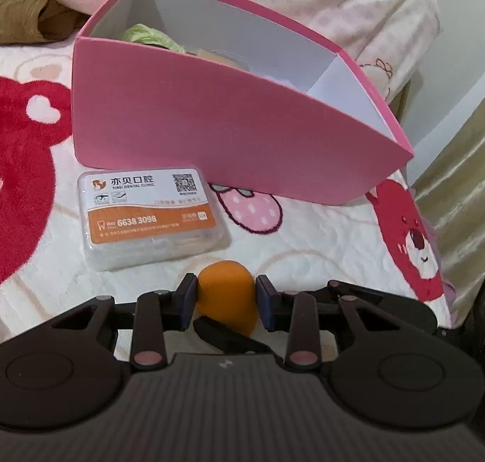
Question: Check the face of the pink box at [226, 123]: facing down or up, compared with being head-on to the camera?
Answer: down

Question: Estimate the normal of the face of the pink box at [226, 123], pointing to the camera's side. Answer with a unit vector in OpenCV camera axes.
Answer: [0.11, 0.92, -0.38]

